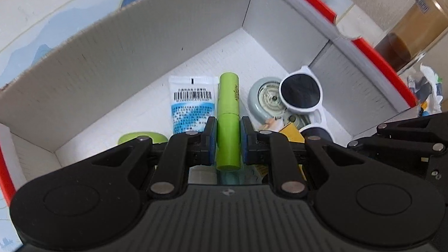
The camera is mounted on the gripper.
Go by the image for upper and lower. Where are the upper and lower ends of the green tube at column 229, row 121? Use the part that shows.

column 227, row 72 and column 230, row 171

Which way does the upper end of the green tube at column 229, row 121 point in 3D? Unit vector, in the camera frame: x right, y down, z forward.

(-0.01, -0.83, 0.56)

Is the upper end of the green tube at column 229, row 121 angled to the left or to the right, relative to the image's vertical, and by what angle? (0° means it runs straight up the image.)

2° left

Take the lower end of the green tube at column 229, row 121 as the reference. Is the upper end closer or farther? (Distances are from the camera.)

farther

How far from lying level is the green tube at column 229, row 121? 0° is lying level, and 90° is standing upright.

18°

